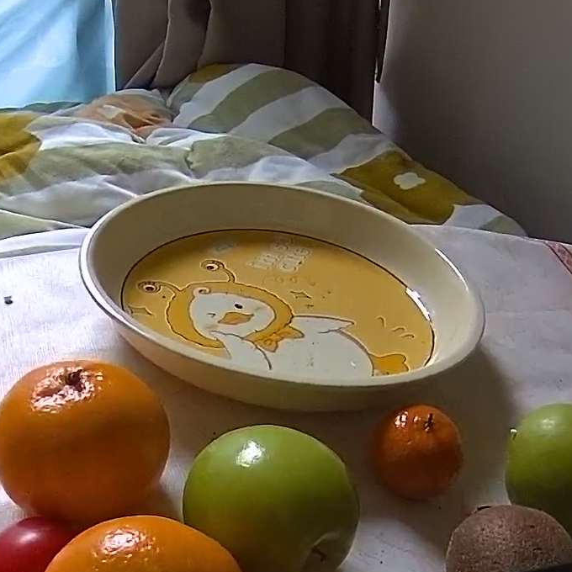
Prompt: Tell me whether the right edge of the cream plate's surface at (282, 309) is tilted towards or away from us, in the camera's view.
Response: Away.

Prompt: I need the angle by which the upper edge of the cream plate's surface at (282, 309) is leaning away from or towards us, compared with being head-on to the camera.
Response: Away by 57 deg.

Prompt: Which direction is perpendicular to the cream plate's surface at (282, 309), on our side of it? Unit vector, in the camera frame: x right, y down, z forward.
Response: (0.14, -0.85, -0.51)

